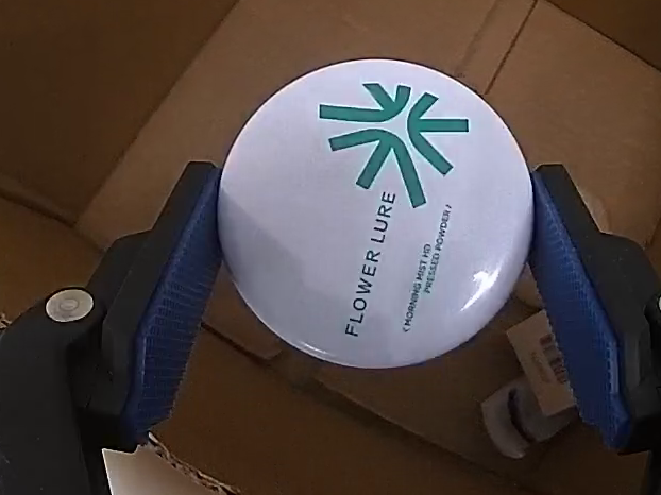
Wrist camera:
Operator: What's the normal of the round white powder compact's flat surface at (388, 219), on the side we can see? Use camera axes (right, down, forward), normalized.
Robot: [-0.05, -0.12, -0.99]
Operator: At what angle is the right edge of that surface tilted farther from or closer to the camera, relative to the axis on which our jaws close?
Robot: 0 deg
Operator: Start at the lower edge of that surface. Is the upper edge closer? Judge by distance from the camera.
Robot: nope
